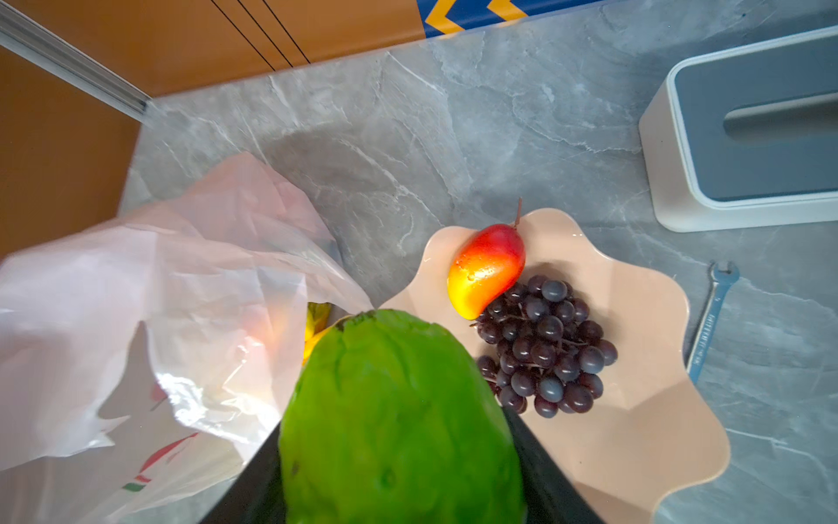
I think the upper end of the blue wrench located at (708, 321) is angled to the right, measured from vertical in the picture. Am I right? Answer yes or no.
yes
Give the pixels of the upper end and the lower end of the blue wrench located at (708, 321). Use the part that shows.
(728, 261) and (689, 381)
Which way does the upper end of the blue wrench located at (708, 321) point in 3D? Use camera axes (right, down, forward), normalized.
x=0.38, y=-0.92, z=0.04
